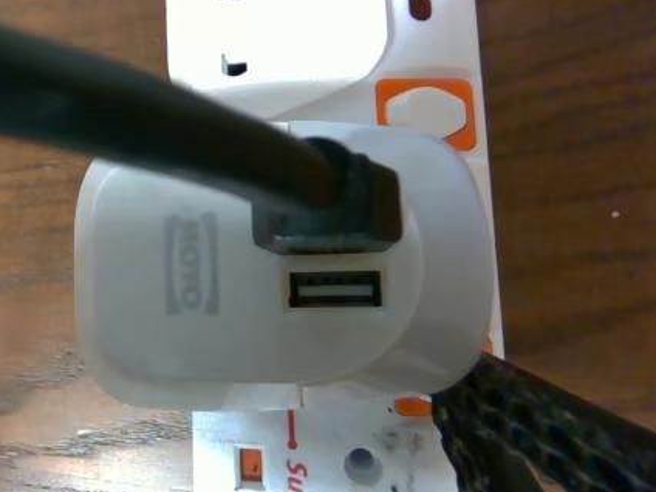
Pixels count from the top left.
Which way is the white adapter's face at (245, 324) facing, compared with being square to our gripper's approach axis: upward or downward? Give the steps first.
Normal (right, down, forward): x=0.07, y=-0.01, z=-1.00
Fingers: x=-0.27, y=-0.46, z=0.85
Result: Up
